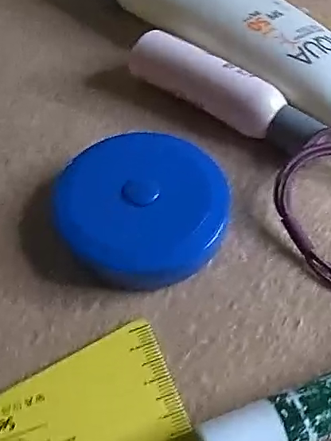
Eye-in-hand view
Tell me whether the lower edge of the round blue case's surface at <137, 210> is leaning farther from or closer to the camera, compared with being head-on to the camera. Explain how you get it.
Normal (right, down, forward): [-0.01, -0.51, -0.86]
Result: closer to the camera

